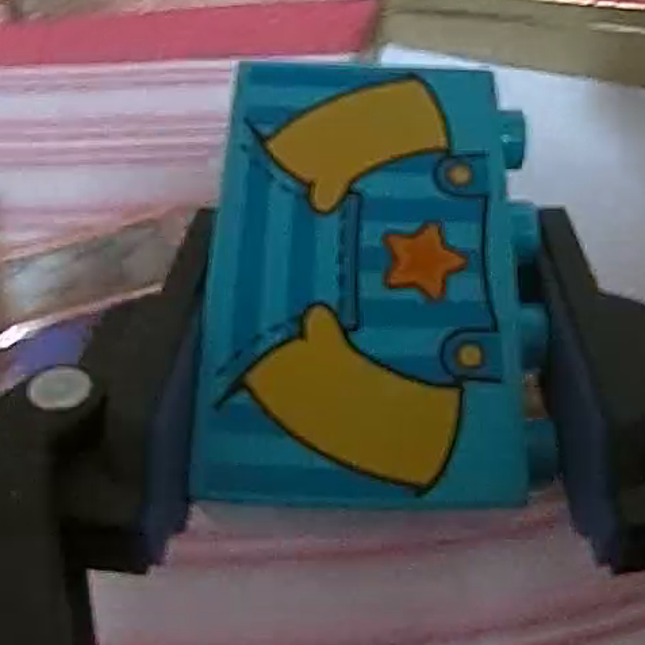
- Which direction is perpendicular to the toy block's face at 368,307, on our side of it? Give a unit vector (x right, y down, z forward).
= (-0.02, -0.36, -0.93)
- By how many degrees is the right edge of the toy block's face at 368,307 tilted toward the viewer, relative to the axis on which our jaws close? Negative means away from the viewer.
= -2
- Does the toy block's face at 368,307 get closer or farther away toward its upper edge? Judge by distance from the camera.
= Farther away
